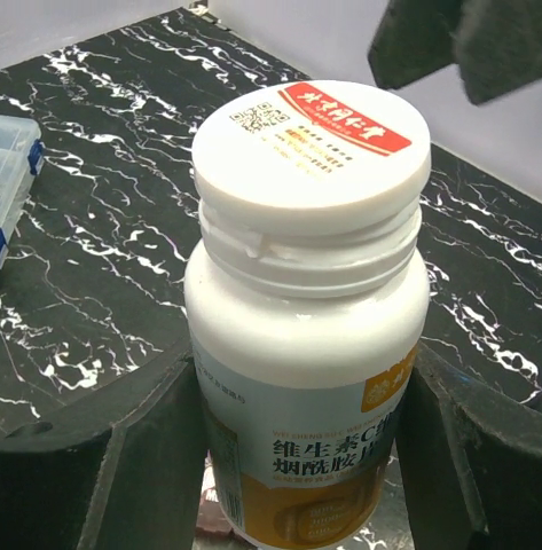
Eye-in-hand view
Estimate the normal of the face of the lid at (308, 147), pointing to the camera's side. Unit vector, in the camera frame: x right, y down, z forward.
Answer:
x=-0.08, y=-0.70, z=-0.71
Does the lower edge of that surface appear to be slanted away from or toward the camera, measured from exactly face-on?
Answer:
Toward.
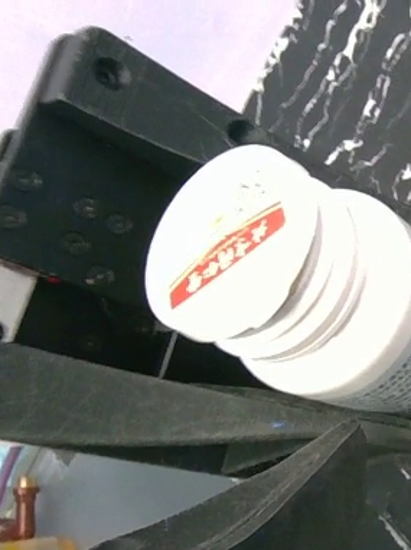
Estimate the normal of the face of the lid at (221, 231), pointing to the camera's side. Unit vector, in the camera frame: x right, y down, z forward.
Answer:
x=-0.74, y=-0.38, z=-0.56
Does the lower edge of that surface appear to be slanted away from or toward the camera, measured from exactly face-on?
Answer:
Toward.
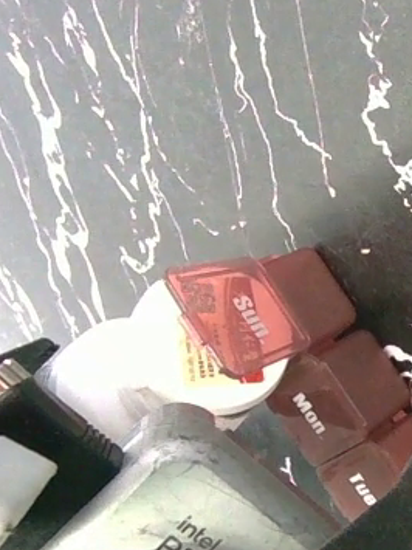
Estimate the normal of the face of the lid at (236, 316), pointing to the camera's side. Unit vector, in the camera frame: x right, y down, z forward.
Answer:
x=0.20, y=-0.46, z=-0.87
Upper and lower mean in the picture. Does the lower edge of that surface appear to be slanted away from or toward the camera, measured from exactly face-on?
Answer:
Toward.
